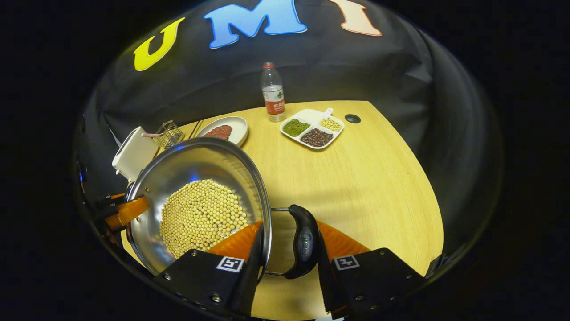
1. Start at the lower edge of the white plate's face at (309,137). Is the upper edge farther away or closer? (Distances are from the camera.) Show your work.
Normal (right, down, forward): [-0.16, -0.58, -0.80]
Result: farther away
